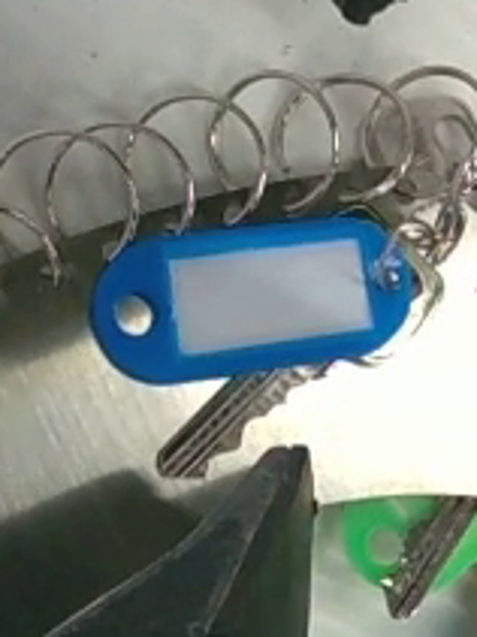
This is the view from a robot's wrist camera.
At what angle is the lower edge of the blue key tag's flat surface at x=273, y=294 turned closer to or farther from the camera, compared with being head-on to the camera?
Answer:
6° closer
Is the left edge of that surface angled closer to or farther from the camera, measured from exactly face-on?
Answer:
closer
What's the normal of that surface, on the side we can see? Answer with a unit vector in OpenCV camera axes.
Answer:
[0.18, -0.08, -0.98]
